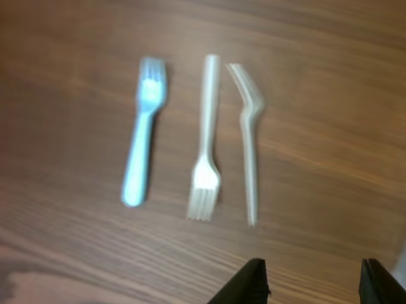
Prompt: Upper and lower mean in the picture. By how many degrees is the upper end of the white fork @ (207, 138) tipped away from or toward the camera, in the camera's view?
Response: 7° toward the camera

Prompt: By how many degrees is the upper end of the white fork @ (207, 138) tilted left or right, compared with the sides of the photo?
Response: 3° right

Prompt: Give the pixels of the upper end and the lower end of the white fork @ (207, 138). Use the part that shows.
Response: (211, 54) and (203, 220)

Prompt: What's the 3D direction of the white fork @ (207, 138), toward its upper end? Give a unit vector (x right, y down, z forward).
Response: (0.05, -0.99, -0.16)

